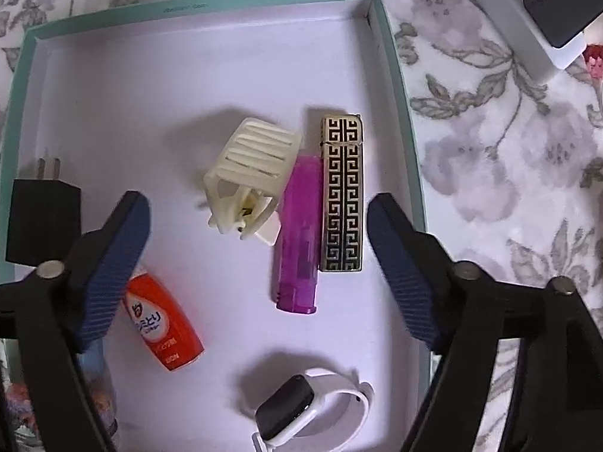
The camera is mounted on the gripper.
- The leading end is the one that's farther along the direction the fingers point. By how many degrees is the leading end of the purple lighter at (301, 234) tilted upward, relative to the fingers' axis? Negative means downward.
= 55
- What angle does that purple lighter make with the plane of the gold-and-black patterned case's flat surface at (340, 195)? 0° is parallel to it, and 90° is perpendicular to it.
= 0 deg
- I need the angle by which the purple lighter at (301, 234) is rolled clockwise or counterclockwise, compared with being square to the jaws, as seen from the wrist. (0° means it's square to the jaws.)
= 7 deg clockwise
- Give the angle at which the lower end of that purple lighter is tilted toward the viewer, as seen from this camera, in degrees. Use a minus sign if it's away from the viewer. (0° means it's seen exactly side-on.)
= -1
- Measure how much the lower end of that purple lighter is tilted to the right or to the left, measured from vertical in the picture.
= 5 deg to the left
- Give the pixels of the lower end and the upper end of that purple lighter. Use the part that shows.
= (293, 313) and (307, 155)
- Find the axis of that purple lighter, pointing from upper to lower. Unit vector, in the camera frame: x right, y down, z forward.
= x=-0.07, y=1.00, z=-0.01
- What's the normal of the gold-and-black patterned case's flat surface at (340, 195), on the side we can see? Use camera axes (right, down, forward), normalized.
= x=0.03, y=0.00, z=-1.00
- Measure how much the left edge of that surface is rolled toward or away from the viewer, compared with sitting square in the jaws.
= 6 deg away from the viewer
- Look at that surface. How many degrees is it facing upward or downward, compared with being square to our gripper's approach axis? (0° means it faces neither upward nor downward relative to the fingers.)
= 35 deg upward
